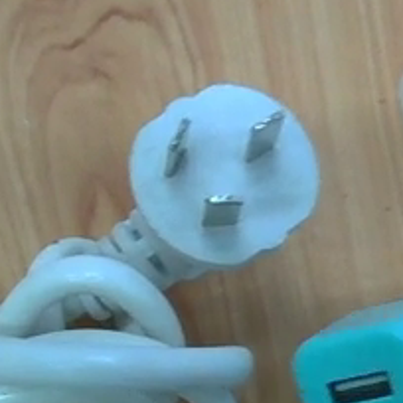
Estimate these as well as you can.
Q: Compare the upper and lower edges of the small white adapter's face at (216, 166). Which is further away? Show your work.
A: Normal (right, down, forward): [0.03, -0.21, -0.98]
Result: the upper edge
